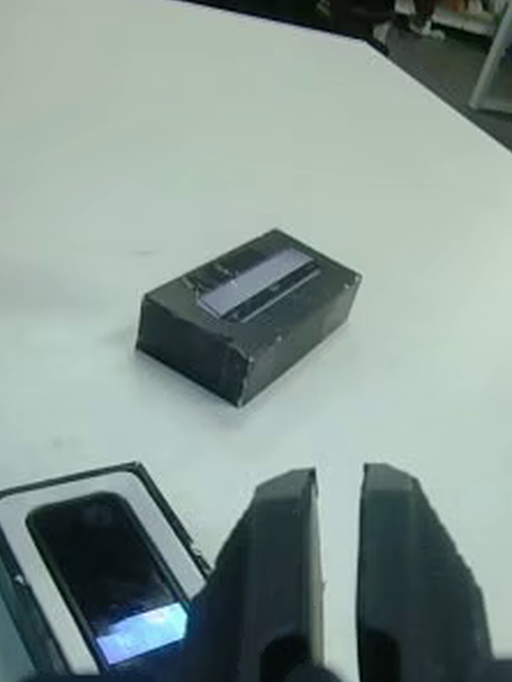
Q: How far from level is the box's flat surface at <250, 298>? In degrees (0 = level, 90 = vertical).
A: 2°
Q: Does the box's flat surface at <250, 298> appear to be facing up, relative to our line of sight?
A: yes
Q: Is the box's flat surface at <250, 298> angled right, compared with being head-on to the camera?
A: yes
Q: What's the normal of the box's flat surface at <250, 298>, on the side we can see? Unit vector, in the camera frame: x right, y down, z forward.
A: (0.26, -0.80, -0.53)
